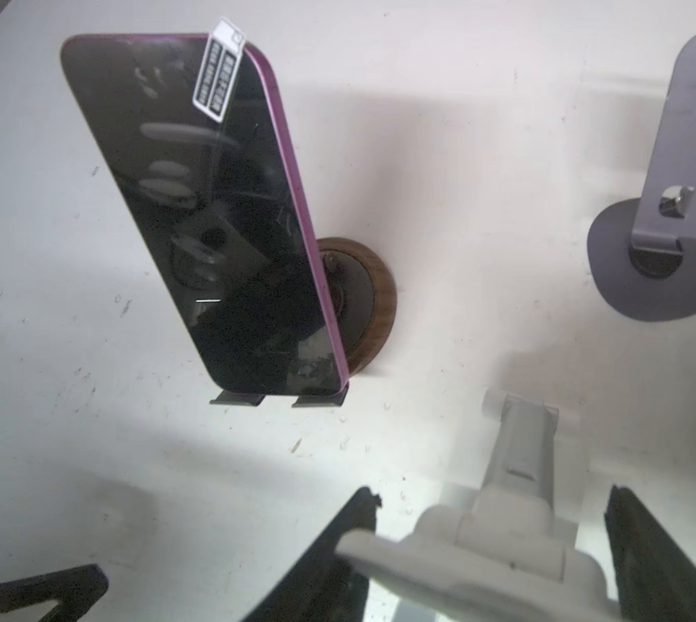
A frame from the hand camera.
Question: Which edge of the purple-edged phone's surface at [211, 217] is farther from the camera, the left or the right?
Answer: The left edge.

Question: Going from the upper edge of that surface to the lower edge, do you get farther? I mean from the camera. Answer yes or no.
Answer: Yes.

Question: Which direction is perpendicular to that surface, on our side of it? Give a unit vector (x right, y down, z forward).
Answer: x=-0.37, y=0.50, z=-0.79

